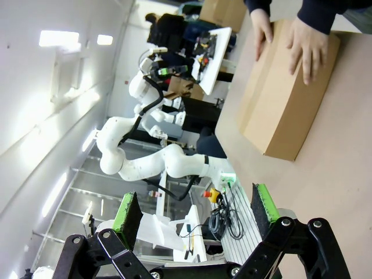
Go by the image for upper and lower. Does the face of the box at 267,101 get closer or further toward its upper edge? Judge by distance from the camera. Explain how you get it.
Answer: Normal (right, down, forward): x=-0.95, y=-0.21, z=-0.22
Result: Further
